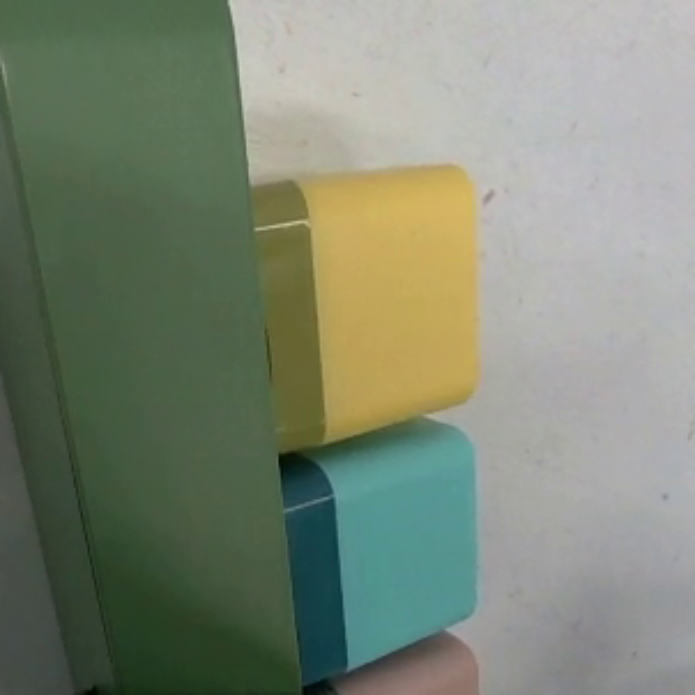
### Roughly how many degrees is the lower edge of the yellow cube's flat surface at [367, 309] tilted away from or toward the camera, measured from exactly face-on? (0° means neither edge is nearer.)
5 degrees away from the camera

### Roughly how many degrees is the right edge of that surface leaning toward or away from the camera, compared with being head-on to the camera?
38 degrees away from the camera

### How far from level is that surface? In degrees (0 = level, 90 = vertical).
2 degrees

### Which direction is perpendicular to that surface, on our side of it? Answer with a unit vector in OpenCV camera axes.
[0.59, 0.10, -0.80]

